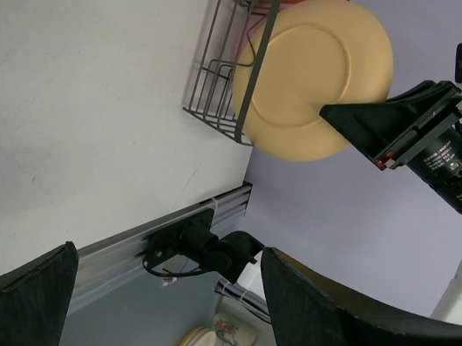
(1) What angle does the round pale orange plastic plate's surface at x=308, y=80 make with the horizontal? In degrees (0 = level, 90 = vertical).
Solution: 86°.
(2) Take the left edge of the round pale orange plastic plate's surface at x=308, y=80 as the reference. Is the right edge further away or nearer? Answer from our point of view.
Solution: Nearer.
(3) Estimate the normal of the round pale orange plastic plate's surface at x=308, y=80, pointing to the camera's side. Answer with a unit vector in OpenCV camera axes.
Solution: (-0.40, 0.10, -0.91)
